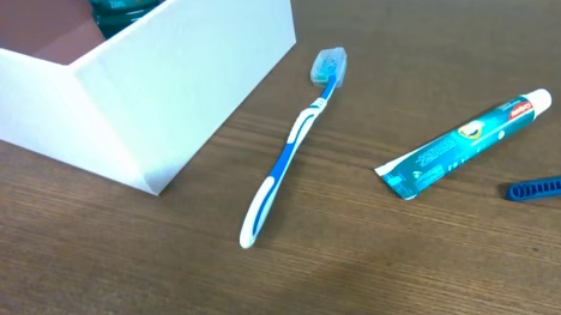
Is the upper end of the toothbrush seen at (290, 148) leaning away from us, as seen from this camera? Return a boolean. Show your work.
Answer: Ends: upper (343, 49); lower (239, 246)
Axis, lower to upper (right, down, forward): x=0.37, y=-0.69, z=0.61
Result: true
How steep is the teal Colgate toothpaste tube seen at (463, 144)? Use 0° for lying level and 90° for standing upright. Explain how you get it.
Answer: Ends: right (549, 93); left (386, 190)
Axis, left to right (right, down, forward): x=0.87, y=-0.48, z=0.10
Up: x=-0.16, y=-0.68, z=-0.71
Result: 7°
